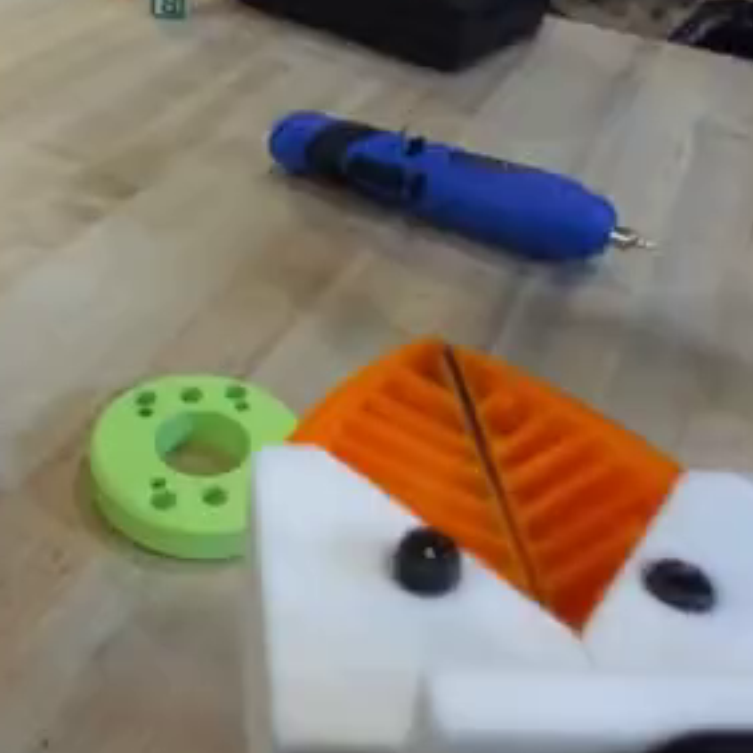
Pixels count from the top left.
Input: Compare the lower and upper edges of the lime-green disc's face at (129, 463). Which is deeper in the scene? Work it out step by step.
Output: Normal (right, down, forward): [0.17, -0.76, -0.62]
Result: The upper edge.
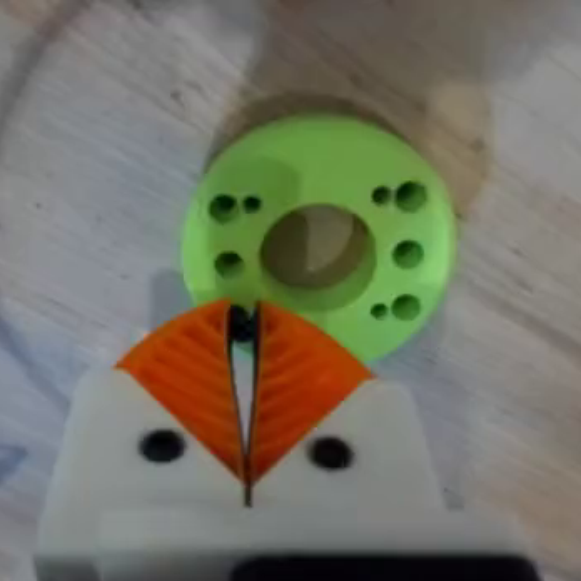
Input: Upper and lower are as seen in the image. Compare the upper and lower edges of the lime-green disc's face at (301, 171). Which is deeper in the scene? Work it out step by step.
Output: Normal (right, down, forward): [0.07, 0.38, -0.92]
Result: The lower edge.
